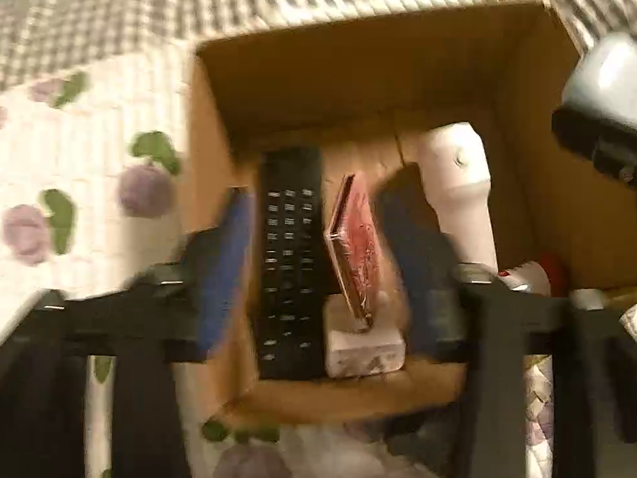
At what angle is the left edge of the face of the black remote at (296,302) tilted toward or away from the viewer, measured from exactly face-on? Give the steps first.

Normal (right, down, forward): x=-0.12, y=-0.13, z=-0.98
Result: Away by 10 degrees

